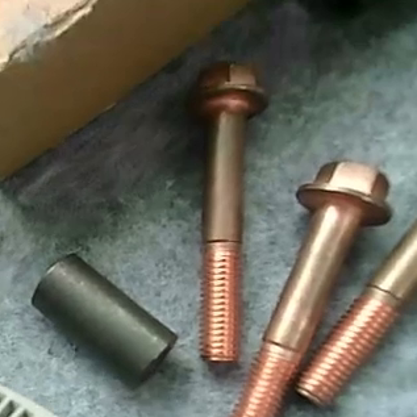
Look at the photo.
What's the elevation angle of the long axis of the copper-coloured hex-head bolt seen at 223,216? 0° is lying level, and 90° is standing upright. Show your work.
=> Ends: lower 217,361; upper 231,61
Axis, upper to lower (right, down, forward): (-0.02, 0.96, -0.29)
Up: (0.05, -0.34, -0.94)
Result: 3°
